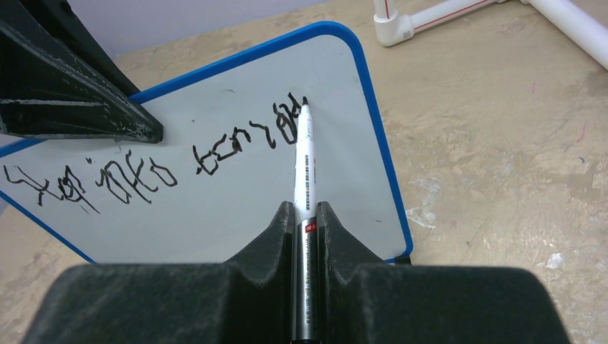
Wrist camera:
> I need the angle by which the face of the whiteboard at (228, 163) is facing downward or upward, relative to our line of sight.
38° downward
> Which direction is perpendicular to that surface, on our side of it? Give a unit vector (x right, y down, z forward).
x=-0.04, y=0.62, z=-0.78
